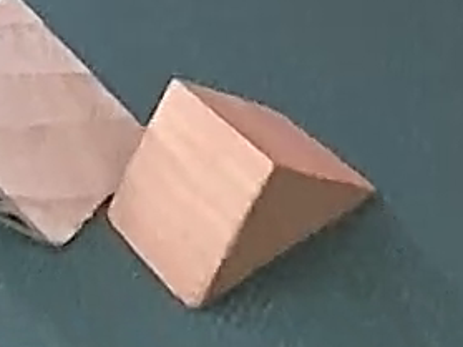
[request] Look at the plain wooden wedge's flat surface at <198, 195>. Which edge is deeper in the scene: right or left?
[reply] the left edge
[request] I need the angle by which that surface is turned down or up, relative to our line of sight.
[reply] up by 11 degrees
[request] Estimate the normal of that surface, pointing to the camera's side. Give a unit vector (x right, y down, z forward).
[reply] (-0.68, -0.15, -0.71)
